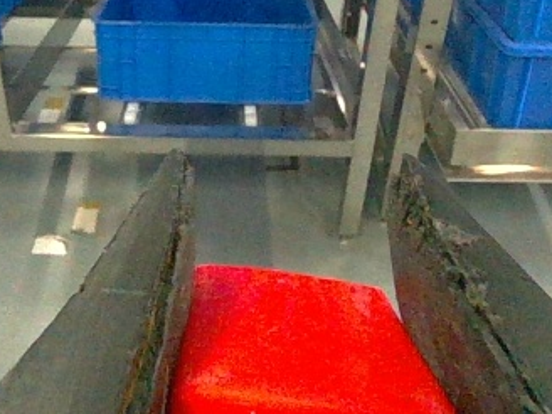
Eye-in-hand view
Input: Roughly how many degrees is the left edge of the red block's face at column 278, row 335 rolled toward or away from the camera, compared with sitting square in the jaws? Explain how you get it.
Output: Normal (right, down, forward): [0.05, -0.87, -0.49]
Line between the fingertips: [1.00, 0.01, 0.07]
Result: 0°
